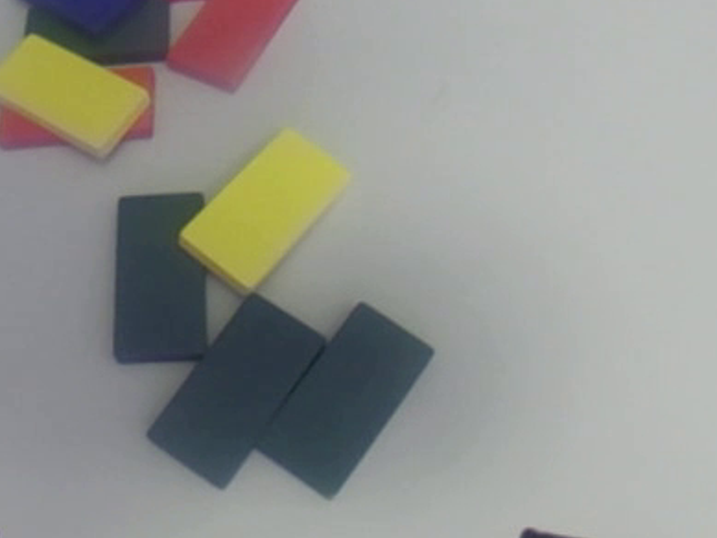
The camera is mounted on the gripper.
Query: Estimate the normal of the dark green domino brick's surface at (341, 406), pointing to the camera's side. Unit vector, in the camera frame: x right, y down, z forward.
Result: (0.08, -0.41, -0.91)
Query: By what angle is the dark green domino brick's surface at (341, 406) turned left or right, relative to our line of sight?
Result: 4 degrees right.
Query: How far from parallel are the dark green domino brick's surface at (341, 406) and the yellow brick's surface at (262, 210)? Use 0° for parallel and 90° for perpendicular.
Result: 8 degrees.
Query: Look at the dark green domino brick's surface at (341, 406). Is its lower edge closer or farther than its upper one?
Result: Closer.
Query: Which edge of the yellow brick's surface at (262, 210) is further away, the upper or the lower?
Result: Upper.
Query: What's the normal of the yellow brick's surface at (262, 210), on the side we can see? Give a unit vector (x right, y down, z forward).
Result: (0.22, -0.40, -0.89)
